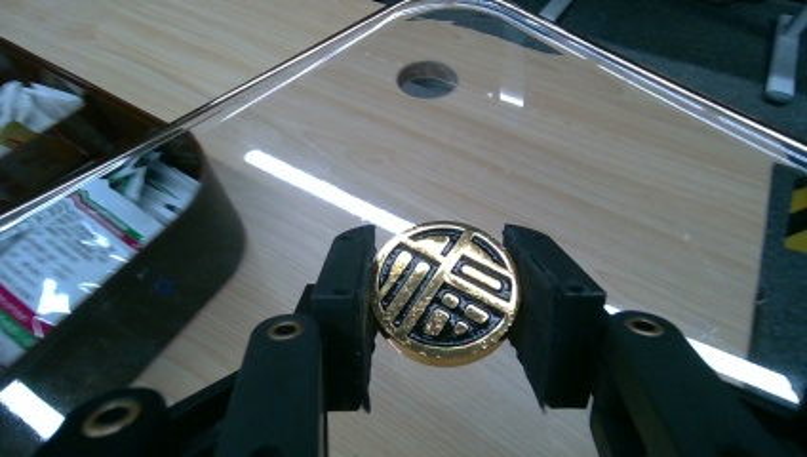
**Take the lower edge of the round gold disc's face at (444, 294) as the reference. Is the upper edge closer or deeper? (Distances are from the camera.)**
Deeper

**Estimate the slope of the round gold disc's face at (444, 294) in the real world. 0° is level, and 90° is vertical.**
7°

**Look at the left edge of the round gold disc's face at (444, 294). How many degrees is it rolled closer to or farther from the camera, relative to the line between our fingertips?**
Farther from the camera by 5°

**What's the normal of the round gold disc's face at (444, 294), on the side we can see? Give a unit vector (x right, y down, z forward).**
(-0.08, -0.48, -0.87)

